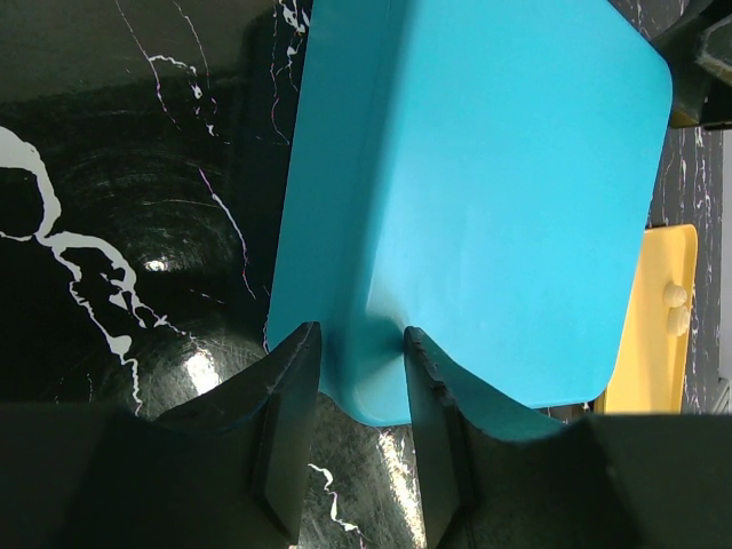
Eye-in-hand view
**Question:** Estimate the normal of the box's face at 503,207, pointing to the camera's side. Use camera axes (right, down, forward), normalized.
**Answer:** [0.58, 0.15, -0.80]

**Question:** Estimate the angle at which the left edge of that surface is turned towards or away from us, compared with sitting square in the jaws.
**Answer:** 36° towards

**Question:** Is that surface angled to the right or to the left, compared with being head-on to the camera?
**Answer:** Right

